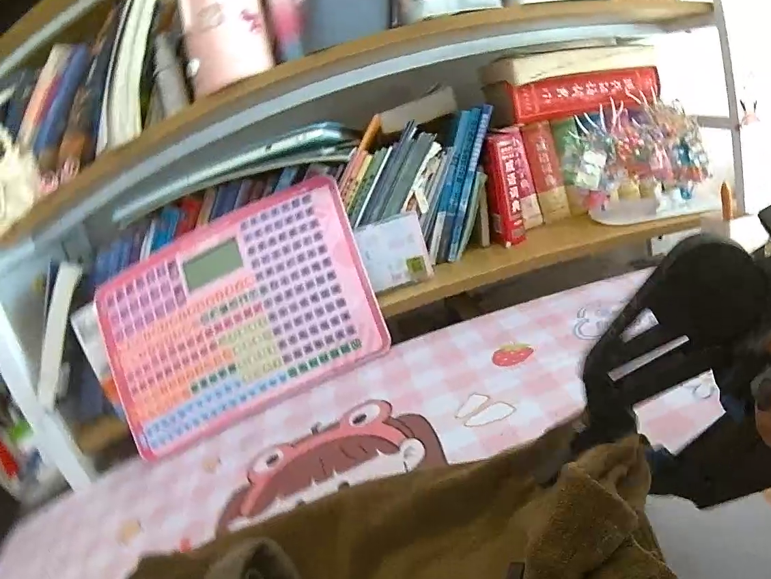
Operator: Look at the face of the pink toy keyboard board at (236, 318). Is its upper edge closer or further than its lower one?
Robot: further
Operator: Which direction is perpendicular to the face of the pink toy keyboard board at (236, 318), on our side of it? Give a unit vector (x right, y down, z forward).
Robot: x=0.02, y=-0.19, z=-0.98
